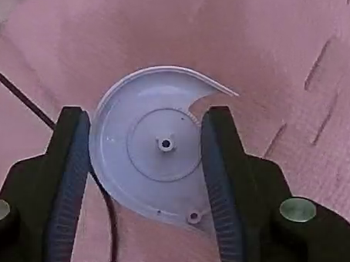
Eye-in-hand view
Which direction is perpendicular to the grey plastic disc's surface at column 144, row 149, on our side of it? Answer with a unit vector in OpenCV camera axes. [-0.07, 0.14, -0.99]
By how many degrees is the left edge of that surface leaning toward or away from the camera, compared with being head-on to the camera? 8 degrees away
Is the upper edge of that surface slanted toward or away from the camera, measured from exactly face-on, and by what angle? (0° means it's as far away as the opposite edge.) 10 degrees toward
